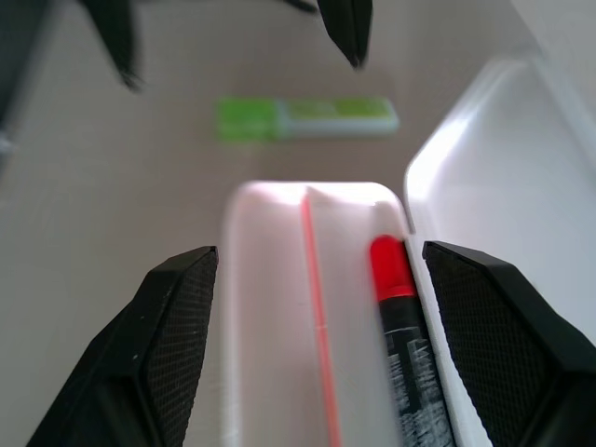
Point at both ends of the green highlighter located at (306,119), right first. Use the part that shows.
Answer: (398,116) and (216,121)
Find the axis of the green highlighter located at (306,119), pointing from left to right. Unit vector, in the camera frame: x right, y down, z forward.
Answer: [0.98, -0.07, 0.17]
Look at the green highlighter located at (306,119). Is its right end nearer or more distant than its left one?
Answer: more distant
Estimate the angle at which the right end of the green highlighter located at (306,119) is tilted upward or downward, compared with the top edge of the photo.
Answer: 2 degrees up
